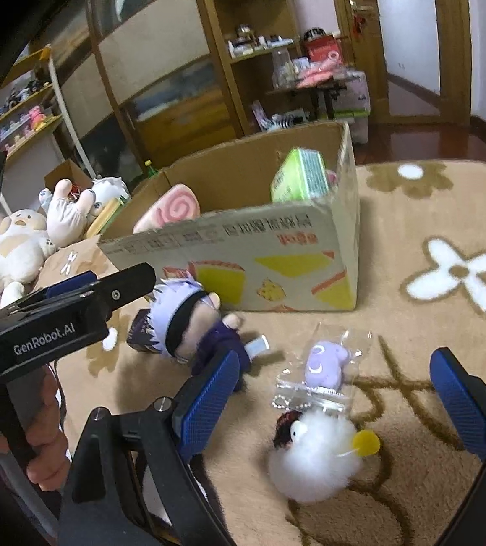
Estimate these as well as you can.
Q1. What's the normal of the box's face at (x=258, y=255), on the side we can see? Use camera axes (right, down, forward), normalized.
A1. [-0.28, 0.77, -0.57]

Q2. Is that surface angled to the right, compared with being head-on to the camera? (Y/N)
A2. N

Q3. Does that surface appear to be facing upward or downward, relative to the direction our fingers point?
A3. Downward

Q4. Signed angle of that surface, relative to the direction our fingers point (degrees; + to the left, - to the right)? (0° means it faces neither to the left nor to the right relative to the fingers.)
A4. 5

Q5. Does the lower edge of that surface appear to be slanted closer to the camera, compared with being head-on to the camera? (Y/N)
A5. N

